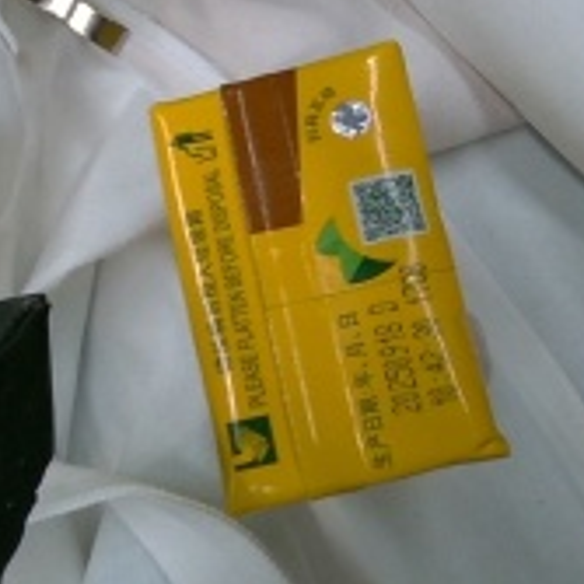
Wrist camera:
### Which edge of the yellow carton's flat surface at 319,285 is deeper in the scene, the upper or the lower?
Upper

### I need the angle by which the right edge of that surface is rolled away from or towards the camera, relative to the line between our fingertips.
Towards by 7 degrees

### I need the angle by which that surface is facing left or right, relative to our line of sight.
Left by 2 degrees

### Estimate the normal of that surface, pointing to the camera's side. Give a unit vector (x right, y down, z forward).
(-0.08, -0.14, -0.99)

